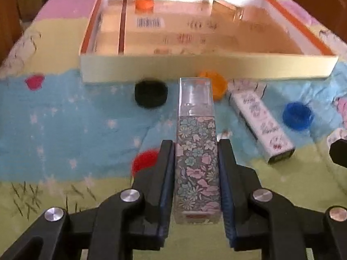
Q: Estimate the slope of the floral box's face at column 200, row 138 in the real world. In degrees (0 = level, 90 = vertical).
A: 9 deg
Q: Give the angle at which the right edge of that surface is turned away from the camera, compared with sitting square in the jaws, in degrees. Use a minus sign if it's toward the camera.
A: 0
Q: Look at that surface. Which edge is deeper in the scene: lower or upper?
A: Upper
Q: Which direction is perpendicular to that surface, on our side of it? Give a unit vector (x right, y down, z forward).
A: x=-0.05, y=-0.59, z=-0.81
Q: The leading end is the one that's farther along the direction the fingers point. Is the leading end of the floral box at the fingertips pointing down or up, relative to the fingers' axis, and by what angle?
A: Up by 29 deg
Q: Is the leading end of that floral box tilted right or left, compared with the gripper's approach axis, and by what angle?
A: Left by 1 deg
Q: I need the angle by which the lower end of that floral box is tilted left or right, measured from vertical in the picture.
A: Right by 2 deg
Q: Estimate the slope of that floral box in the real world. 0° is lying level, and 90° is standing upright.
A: 5 deg
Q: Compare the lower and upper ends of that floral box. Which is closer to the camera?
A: Lower
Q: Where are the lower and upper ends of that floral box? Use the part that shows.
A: column 199, row 223 and column 195, row 77
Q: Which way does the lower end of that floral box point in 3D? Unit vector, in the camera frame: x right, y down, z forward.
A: x=-0.04, y=0.82, z=-0.57
